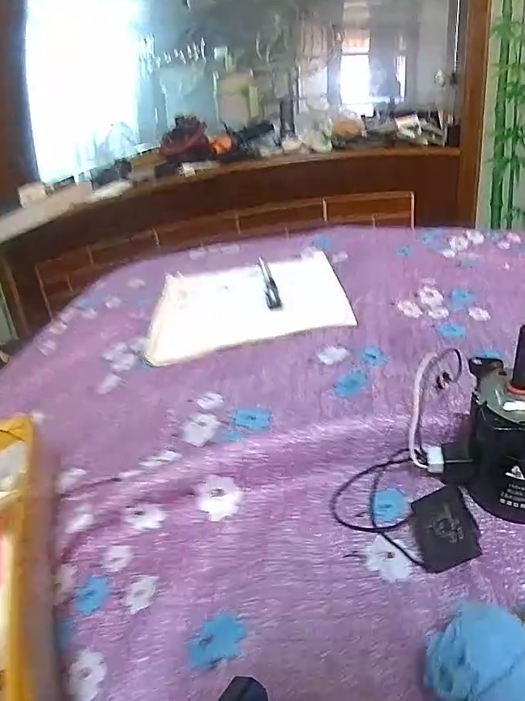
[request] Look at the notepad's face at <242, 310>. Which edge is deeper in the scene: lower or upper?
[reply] Upper
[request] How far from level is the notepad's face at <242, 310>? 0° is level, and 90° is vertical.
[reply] 2°
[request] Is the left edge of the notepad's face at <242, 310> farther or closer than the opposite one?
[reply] Farther
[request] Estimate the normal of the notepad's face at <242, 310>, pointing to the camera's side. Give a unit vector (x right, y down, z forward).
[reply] [-0.16, -0.87, -0.47]
